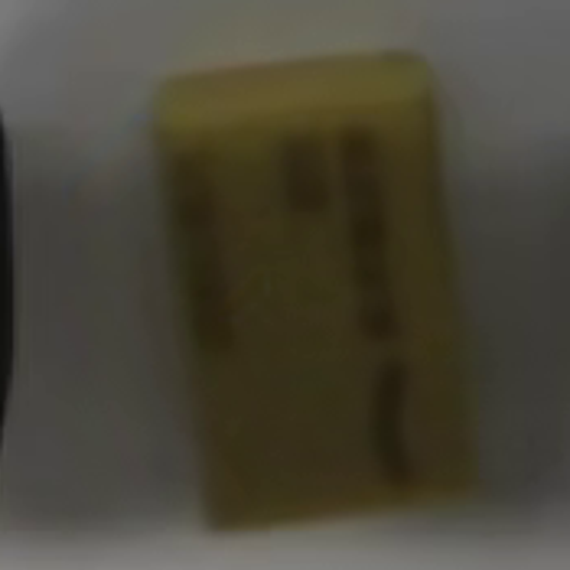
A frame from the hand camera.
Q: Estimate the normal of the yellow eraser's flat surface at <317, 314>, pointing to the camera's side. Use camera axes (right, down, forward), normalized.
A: x=0.07, y=0.35, z=-0.93
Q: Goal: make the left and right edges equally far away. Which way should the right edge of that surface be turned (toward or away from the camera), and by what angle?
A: Turn it toward the camera by 6 deg
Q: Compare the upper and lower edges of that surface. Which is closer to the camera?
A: Upper
